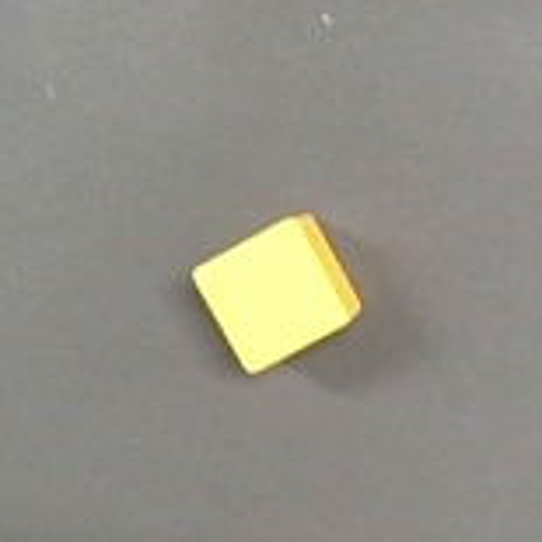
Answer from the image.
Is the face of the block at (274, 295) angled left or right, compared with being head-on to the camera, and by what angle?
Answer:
left by 9 degrees
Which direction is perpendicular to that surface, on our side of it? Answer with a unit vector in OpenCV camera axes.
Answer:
[-0.15, 0.01, -0.99]
